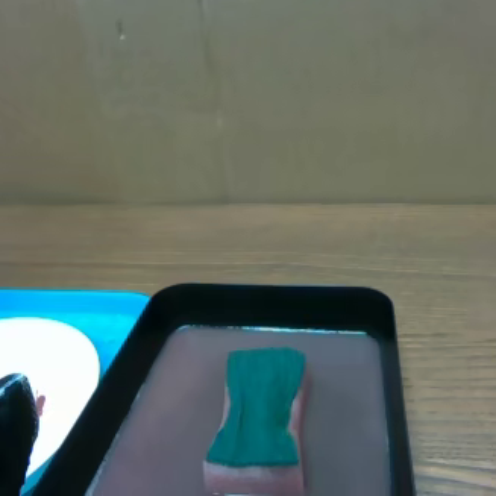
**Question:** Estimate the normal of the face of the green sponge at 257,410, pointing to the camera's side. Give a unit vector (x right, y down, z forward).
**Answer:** x=-0.11, y=-0.86, z=-0.51

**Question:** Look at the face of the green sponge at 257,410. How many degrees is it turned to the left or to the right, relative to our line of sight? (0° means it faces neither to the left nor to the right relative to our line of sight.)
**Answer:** Left by 8 degrees

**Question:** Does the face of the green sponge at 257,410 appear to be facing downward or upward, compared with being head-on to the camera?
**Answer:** Up

